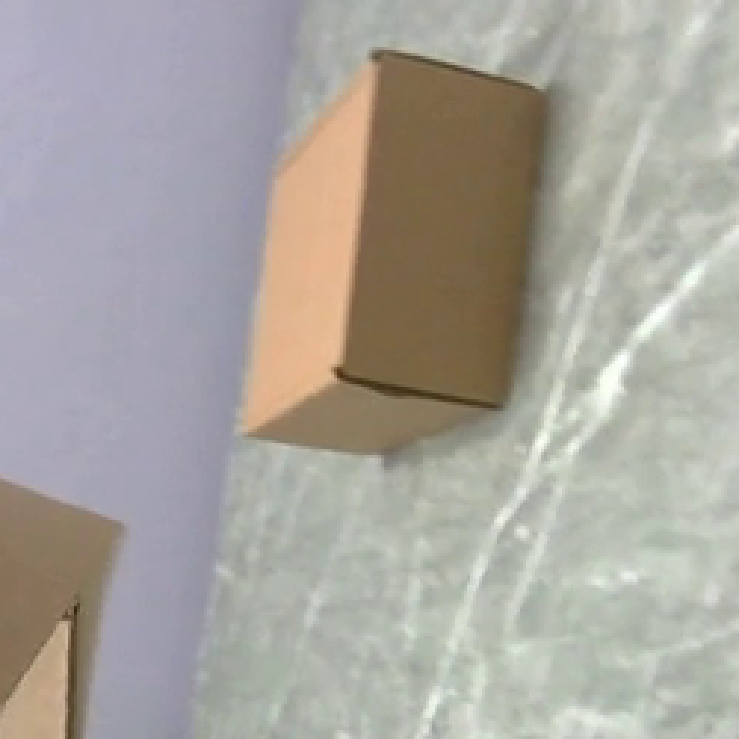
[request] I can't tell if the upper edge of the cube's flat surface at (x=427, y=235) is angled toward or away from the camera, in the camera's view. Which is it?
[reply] away from the camera
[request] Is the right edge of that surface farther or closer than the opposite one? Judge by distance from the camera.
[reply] farther
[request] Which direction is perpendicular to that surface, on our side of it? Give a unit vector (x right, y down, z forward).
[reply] [0.38, -0.21, -0.90]
